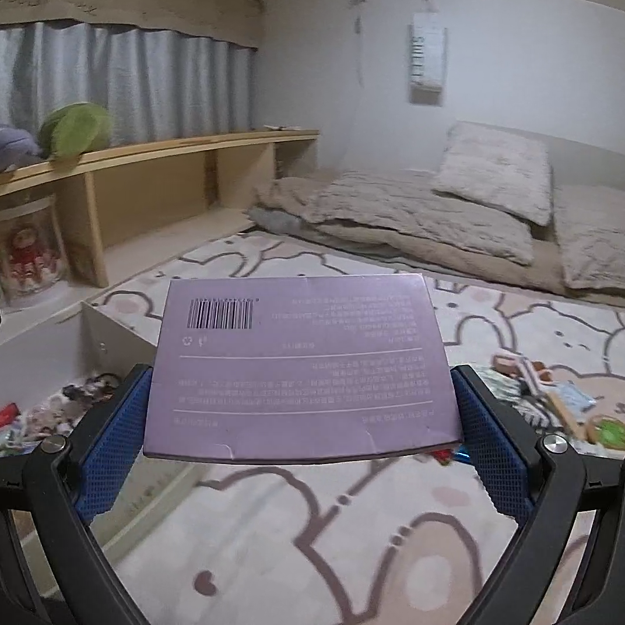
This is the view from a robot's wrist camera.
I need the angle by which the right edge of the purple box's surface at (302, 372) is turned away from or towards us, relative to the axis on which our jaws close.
0 deg
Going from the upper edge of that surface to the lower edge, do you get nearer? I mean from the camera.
yes
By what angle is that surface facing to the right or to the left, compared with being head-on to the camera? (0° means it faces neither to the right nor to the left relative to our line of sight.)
0 deg
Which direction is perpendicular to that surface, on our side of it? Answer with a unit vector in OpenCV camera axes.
[0.02, -0.53, -0.85]
